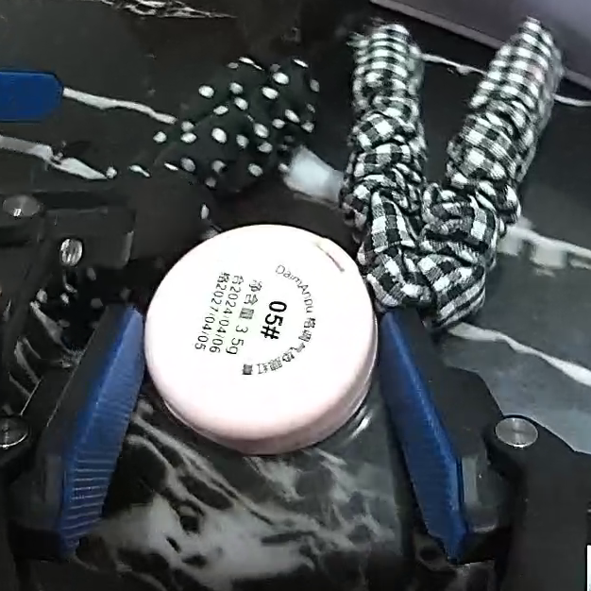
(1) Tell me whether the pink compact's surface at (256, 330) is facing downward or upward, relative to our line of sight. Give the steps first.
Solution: Normal (right, down, forward): [-0.15, -0.43, -0.89]
Result: up
